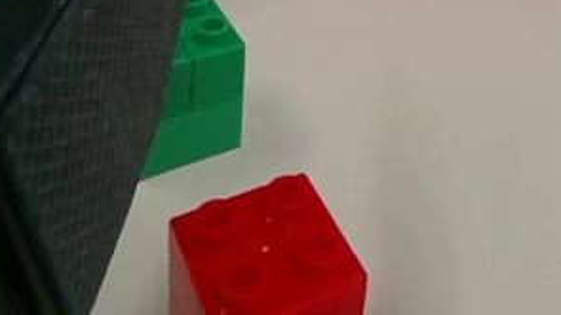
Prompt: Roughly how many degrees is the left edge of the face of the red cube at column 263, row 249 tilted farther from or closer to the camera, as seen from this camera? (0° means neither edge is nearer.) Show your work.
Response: Normal (right, down, forward): x=0.04, y=-0.71, z=-0.70
Result: 1 degree closer

